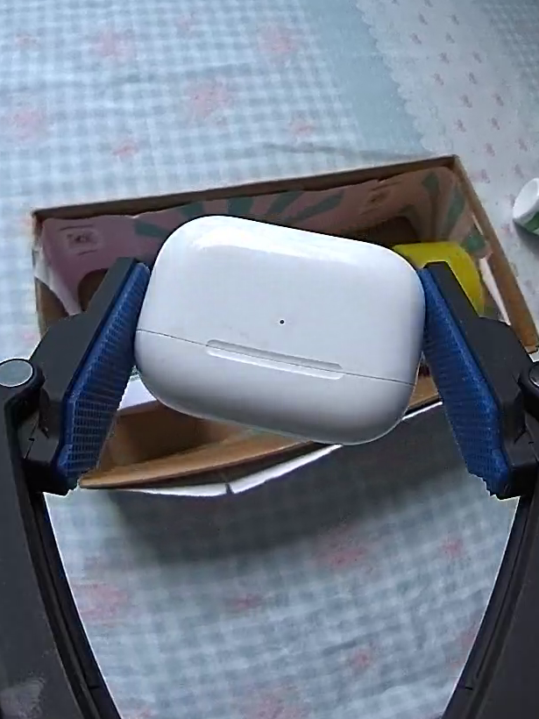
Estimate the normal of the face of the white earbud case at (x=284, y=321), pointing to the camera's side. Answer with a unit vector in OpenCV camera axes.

x=0.08, y=-0.17, z=-0.98

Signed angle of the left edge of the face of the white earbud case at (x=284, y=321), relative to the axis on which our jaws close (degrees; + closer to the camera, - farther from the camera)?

5

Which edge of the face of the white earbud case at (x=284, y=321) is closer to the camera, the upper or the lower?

The lower edge.

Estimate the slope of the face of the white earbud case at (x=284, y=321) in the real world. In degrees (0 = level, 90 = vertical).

6 degrees.

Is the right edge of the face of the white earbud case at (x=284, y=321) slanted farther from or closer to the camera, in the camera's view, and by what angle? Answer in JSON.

{"direction": "farther", "degrees": 6}

